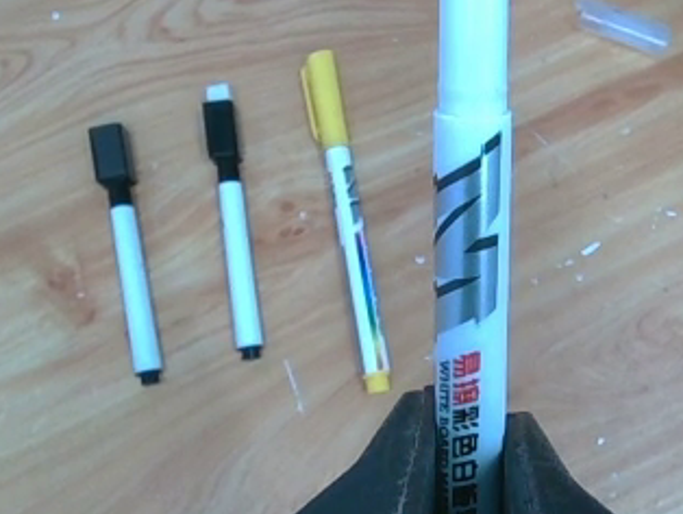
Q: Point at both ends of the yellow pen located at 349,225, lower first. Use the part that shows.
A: 382,392 and 316,51
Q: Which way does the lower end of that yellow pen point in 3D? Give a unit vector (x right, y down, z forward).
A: x=0.18, y=0.95, z=-0.25
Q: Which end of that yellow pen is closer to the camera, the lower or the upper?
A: Lower
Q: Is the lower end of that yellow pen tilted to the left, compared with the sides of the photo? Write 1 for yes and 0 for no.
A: 0
